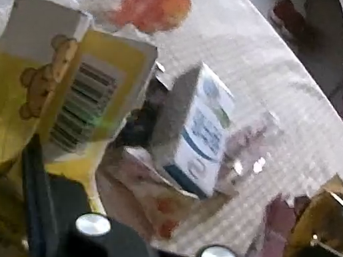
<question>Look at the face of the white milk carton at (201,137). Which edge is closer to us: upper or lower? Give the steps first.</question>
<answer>Normal (right, down, forward): [0.73, -0.26, -0.63]
Result: Lower</answer>
